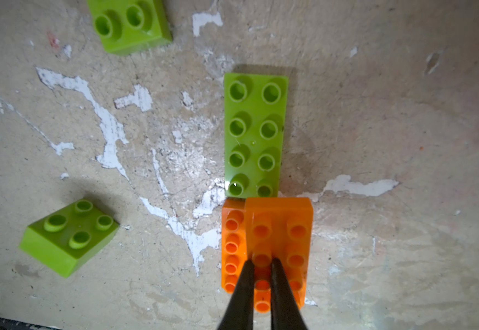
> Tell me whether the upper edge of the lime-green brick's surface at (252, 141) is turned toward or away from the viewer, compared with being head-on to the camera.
toward
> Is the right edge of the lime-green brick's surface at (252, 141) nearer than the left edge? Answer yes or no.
yes
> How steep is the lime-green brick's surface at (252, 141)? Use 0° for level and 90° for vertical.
2 deg
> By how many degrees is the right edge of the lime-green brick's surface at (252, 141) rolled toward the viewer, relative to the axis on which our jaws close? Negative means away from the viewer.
6
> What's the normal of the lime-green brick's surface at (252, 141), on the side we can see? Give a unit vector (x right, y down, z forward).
(-0.21, 0.32, -0.92)
